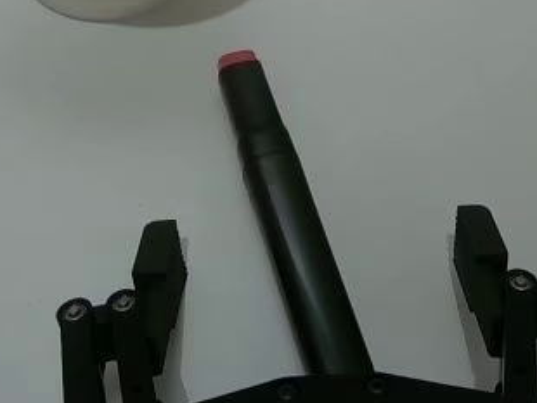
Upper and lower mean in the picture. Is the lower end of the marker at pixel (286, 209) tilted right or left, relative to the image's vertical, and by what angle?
right by 19°
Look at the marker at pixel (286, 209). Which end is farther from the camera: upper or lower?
the upper end
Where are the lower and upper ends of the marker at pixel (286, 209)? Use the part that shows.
(344, 383) and (233, 52)
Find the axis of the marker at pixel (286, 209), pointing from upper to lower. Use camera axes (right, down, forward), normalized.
x=0.29, y=0.88, z=-0.37
